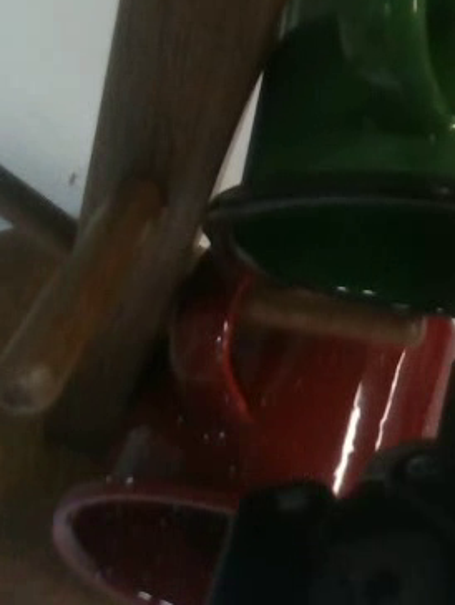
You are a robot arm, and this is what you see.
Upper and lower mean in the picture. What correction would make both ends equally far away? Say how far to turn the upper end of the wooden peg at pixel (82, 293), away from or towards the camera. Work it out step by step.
Ends: upper (150, 183); lower (9, 411)
Axis, lower to upper (right, down, forward): x=0.17, y=-0.51, z=0.84
Result: turn it towards the camera by 56°
